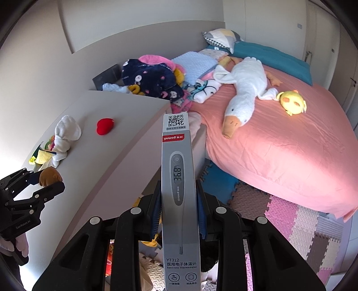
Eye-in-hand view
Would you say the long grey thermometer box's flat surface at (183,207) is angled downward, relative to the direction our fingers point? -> Nope.
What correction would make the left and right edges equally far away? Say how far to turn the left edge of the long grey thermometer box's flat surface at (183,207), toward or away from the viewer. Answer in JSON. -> {"turn": "none", "degrees": 0}
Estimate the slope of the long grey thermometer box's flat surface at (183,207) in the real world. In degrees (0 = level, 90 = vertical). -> 8 degrees.
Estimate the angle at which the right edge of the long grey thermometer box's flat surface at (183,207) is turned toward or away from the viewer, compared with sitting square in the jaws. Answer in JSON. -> {"direction": "toward", "degrees": 2}
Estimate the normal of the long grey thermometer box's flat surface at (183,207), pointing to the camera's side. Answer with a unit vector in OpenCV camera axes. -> (-0.03, -0.53, -0.85)
